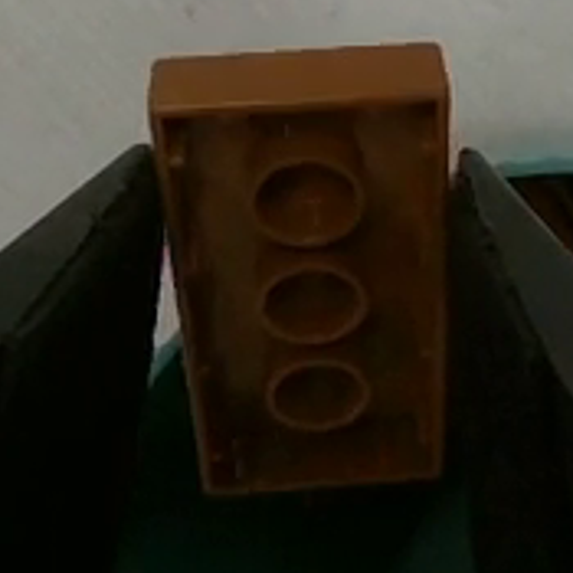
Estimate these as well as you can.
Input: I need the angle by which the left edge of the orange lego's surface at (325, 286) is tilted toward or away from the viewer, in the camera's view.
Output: 3 degrees toward
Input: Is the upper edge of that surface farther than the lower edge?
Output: no
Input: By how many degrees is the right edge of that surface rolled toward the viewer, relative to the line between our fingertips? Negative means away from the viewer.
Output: -4
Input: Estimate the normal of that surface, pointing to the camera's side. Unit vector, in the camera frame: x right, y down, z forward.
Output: (0.02, 0.62, -0.78)
